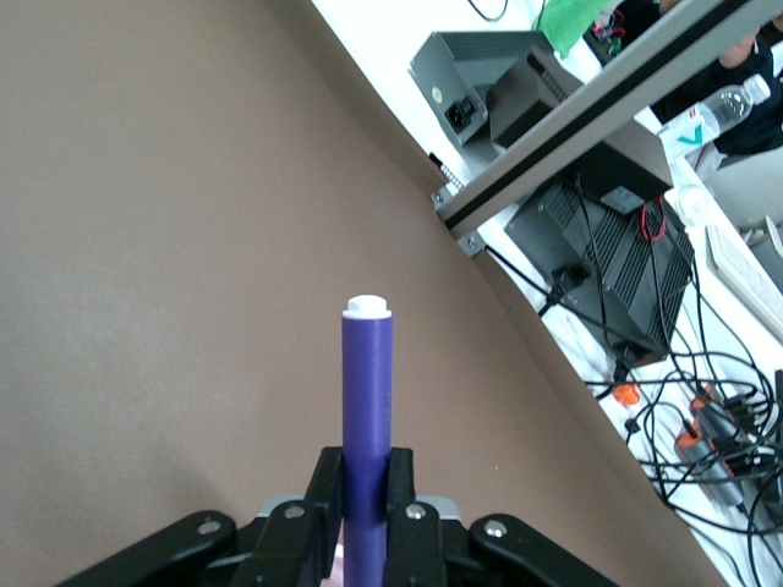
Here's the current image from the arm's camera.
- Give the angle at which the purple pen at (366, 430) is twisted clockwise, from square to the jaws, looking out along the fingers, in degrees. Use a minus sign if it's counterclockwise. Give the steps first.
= Ends: lower (361, 586); upper (369, 295)
Axis, upper to lower (right, down, forward): (-0.04, 0.99, 0.12)
Fingers: (0.01, -0.08, 1.00)
Result: 3
